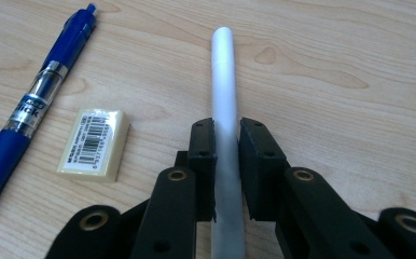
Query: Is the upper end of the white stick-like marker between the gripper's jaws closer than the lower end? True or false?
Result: false
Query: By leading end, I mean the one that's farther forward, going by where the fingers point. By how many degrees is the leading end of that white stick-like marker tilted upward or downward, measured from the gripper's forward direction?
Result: 45 degrees upward
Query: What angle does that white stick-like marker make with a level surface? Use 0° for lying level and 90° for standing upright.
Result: 0 degrees
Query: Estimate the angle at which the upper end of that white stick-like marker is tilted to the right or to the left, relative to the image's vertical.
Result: 2 degrees to the left
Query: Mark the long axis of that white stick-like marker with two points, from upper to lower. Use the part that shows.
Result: (222, 27) and (231, 258)
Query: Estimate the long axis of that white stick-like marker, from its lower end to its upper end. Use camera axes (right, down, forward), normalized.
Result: [0.00, -0.89, 0.45]
